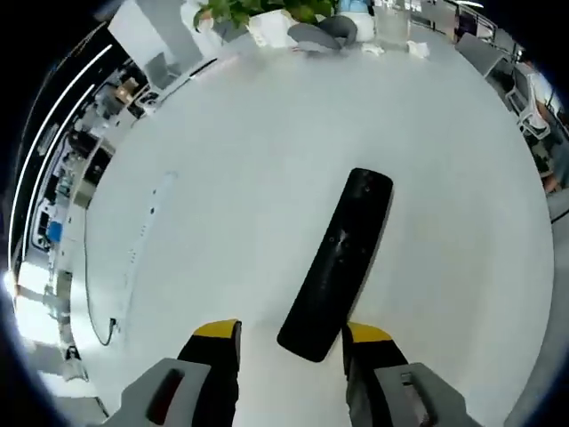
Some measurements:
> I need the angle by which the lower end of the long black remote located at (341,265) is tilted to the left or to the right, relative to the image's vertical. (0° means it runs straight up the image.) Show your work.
Ends: lower (298,356); upper (373,171)
Result: 22 deg left.
